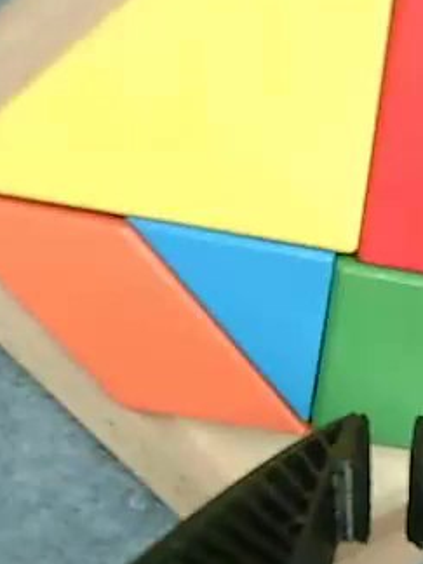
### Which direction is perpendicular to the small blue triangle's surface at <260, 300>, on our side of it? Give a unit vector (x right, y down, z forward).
(-0.23, 0.43, -0.87)

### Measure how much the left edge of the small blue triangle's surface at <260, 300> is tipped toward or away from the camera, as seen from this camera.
12° away

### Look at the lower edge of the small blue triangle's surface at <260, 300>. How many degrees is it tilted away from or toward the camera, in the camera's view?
27° away

